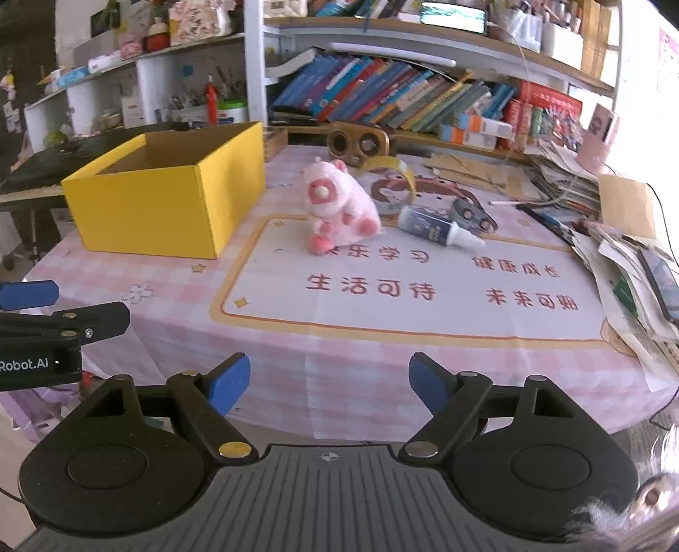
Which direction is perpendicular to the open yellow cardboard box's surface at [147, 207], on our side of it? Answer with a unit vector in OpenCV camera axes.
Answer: x=-0.09, y=0.63, z=-0.77
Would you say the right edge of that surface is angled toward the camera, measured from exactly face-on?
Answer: yes
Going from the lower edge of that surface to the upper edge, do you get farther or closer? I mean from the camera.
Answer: closer
